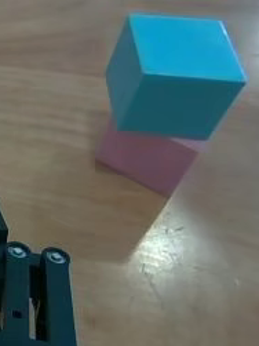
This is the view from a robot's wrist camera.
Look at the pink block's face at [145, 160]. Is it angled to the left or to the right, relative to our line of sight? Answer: left
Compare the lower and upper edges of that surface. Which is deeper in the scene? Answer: lower
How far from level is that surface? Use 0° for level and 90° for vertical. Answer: 89°
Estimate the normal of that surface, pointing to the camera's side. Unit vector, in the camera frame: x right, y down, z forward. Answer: (-0.38, 0.67, -0.63)
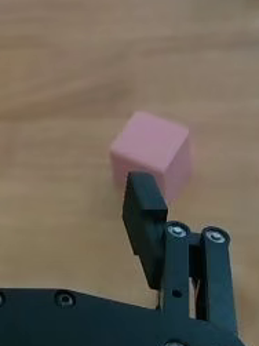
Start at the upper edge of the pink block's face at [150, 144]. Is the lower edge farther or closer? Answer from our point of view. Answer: closer
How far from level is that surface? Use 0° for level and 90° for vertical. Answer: 1°
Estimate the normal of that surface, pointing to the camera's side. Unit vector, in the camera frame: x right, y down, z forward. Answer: (-0.09, -0.59, -0.80)
